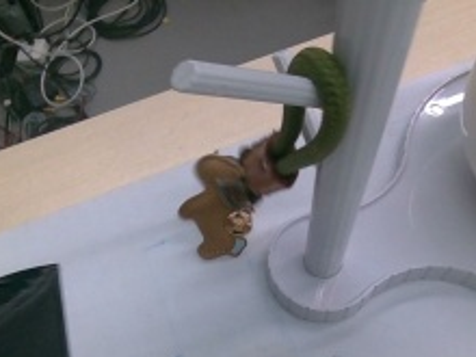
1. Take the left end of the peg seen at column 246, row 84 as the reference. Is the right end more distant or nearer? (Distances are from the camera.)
more distant
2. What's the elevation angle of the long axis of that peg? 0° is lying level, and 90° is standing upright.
35 degrees
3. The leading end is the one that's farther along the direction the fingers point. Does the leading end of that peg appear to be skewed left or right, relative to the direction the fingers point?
right
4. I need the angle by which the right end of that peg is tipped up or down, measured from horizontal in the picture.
down by 8 degrees
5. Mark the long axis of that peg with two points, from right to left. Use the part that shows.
column 320, row 94 and column 171, row 74
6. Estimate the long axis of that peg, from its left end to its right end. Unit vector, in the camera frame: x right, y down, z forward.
(0.76, -0.03, 0.65)
